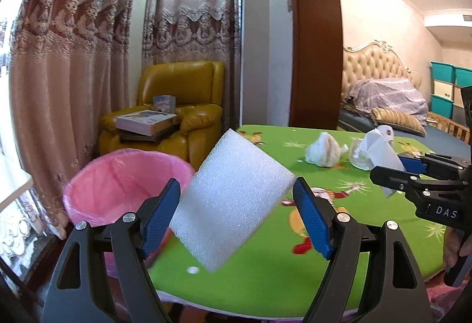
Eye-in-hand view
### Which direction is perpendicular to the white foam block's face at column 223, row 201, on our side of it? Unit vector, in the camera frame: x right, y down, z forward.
x=-0.30, y=-0.20, z=-0.93

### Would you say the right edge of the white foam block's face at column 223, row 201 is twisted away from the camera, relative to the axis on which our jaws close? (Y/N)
N

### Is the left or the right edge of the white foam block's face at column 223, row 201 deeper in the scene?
The left edge.

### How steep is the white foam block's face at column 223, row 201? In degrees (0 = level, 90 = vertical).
52°.

